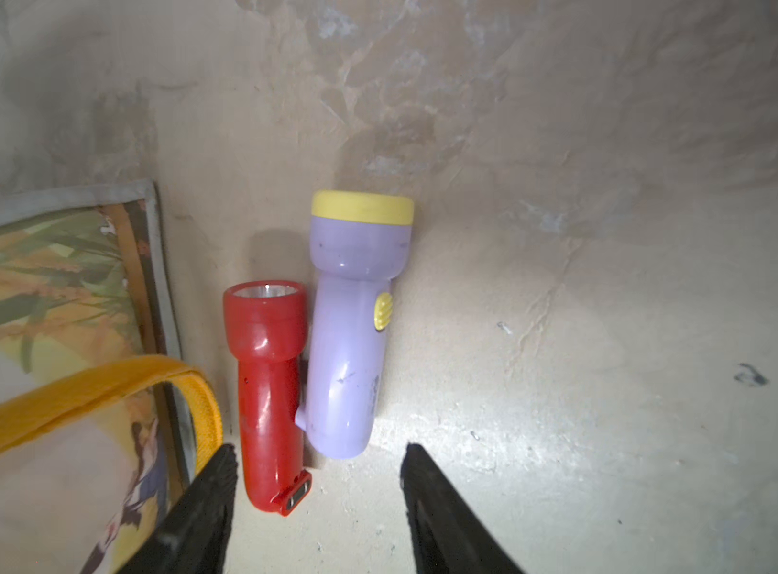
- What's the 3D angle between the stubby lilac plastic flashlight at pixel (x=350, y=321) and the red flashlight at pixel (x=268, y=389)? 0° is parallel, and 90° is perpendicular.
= 6 degrees
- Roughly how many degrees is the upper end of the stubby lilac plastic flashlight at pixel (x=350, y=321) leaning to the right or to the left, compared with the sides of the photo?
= To the right by 7 degrees
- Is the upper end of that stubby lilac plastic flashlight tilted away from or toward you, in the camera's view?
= Toward me
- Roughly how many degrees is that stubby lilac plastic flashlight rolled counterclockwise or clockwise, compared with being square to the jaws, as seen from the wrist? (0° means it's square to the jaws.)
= Clockwise by 6 degrees
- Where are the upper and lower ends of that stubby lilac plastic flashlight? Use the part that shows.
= (x=366, y=193) and (x=333, y=458)
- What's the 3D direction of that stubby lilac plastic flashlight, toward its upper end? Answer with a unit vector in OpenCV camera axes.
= x=0.15, y=-0.96, z=-0.24
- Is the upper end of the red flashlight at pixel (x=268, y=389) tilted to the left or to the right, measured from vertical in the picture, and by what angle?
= To the left by 3 degrees
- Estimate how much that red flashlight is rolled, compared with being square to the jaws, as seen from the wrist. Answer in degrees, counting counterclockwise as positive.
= 1
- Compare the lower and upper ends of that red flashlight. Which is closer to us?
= The upper end
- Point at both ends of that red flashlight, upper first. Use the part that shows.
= (x=262, y=281) and (x=275, y=518)
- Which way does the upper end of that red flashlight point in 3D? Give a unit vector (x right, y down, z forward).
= x=0.04, y=-0.97, z=-0.25
